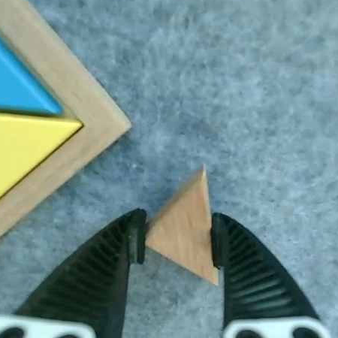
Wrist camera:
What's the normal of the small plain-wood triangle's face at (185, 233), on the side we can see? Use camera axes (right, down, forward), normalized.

x=-0.06, y=0.27, z=-0.96

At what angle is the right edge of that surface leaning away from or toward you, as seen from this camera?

Toward me by 1 degree

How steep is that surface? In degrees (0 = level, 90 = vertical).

2 degrees

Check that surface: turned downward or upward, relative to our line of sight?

Downward

